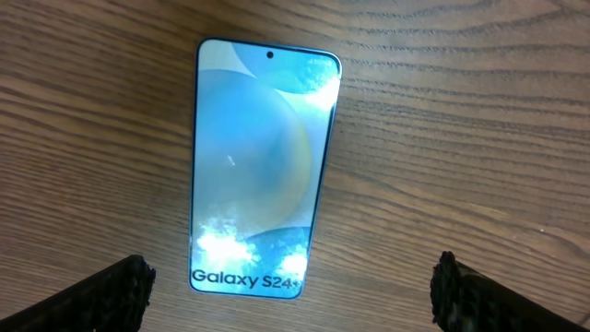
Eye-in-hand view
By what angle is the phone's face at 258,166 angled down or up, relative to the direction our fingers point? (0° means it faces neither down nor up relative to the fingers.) 7 deg up
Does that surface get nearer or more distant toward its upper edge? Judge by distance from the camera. nearer
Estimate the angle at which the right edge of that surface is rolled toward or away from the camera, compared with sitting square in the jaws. 2 deg away
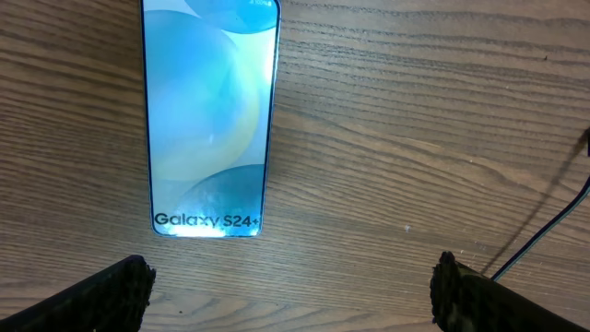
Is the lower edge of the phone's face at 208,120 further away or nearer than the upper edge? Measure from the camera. further away
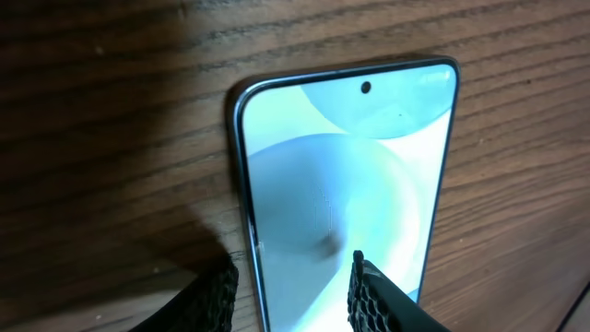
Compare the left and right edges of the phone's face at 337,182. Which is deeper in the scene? right
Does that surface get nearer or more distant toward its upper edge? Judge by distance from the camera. nearer
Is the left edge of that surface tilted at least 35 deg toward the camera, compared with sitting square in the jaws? no
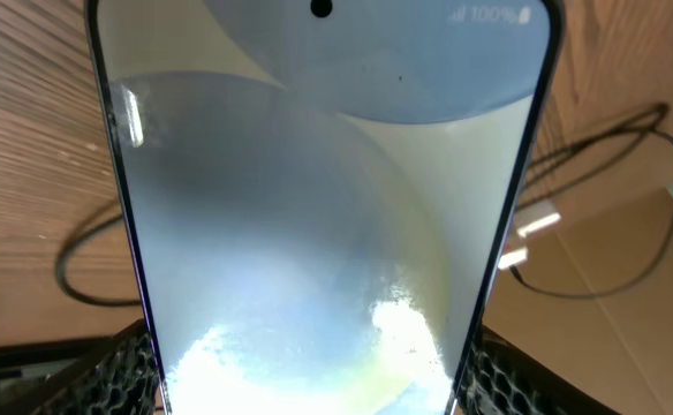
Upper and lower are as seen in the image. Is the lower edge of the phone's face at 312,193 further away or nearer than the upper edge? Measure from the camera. further away
